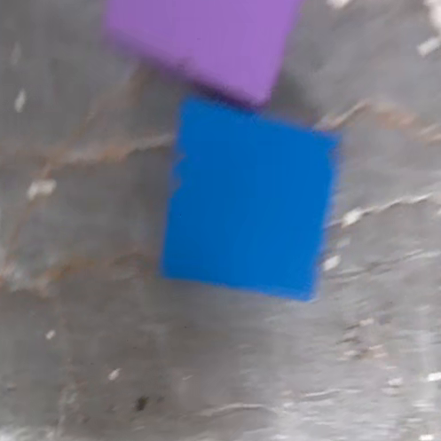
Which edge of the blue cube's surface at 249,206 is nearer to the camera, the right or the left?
left

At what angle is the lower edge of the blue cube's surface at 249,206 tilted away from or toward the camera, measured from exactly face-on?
away by 2°

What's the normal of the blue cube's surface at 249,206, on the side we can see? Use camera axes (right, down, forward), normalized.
x=0.11, y=0.06, z=-0.99

